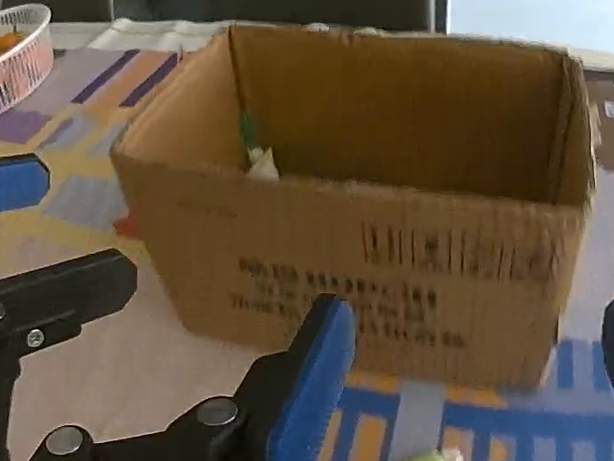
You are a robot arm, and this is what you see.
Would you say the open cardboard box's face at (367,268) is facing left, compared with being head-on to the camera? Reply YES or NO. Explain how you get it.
Normal (right, down, forward): (-0.33, 0.71, -0.63)
Result: YES
